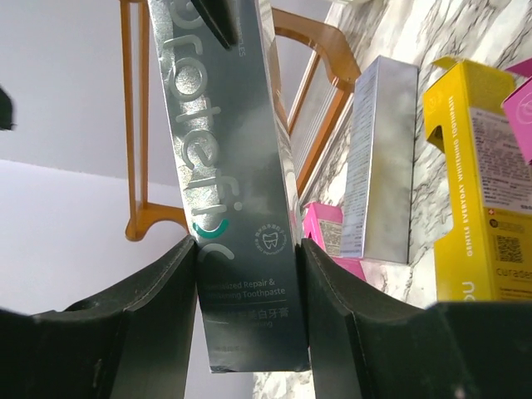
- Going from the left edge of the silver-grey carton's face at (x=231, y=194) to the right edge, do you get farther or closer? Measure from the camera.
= Closer.
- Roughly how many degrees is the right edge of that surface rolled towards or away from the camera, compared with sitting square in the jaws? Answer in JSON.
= {"direction": "towards", "degrees": 9}
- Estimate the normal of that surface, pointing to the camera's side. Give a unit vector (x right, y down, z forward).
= x=-0.16, y=0.05, z=-0.99
